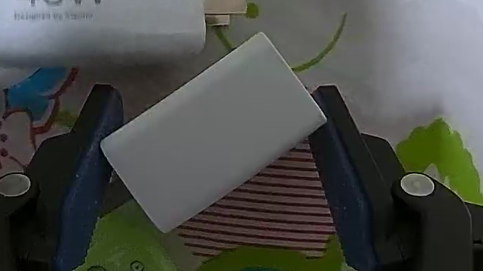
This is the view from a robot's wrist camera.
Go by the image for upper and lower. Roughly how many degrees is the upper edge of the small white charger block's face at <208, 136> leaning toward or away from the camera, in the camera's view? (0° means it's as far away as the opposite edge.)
toward the camera by 7°

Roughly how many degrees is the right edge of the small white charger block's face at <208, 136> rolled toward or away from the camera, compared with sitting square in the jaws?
toward the camera by 3°

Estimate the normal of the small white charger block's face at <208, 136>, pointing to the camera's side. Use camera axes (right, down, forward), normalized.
[0.01, 0.12, -0.99]

